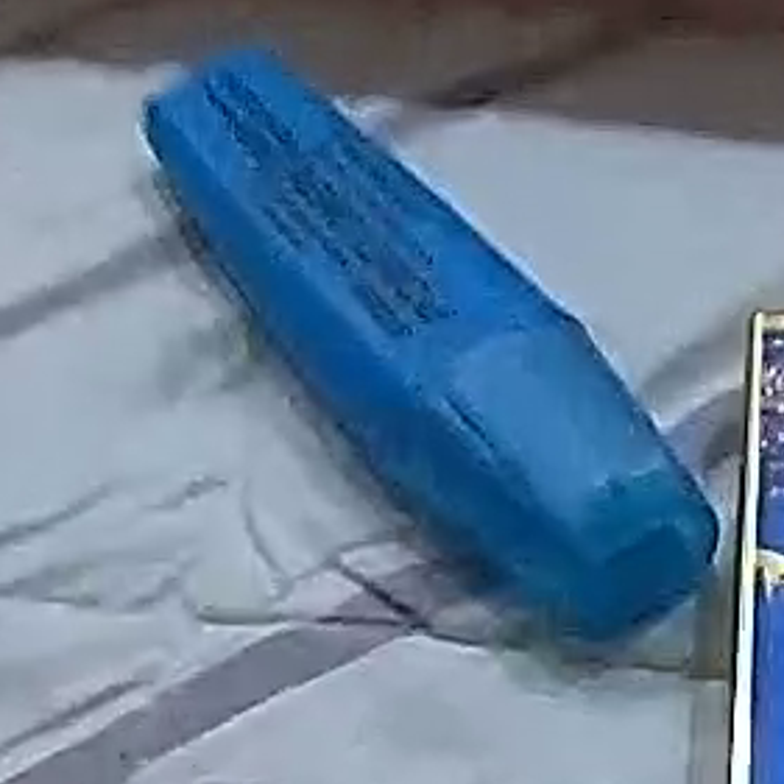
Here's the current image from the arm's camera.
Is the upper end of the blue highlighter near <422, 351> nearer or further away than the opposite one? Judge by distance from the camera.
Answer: further away
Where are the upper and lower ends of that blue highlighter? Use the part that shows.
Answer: <180, 71> and <675, 624>
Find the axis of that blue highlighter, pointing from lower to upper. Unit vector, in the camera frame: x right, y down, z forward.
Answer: x=-0.48, y=-0.55, z=0.68
